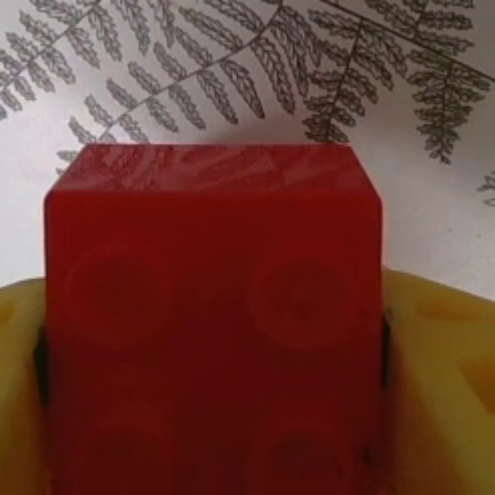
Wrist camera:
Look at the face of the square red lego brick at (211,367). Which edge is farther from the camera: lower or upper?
The lower edge
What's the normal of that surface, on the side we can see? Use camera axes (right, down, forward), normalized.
[0.01, 0.35, -0.94]
